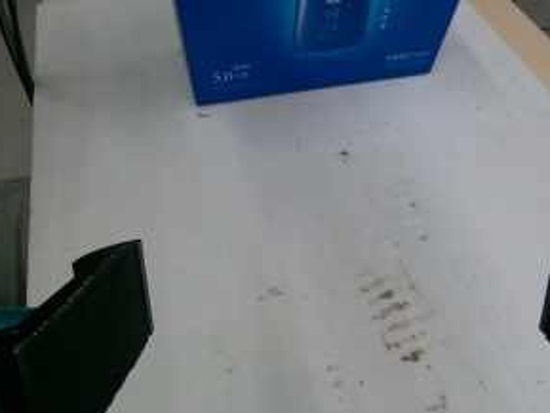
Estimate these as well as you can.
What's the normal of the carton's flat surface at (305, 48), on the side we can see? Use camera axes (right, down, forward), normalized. x=0.25, y=0.80, z=-0.55
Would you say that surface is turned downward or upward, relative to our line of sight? Down.
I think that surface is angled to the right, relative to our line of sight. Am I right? Yep.
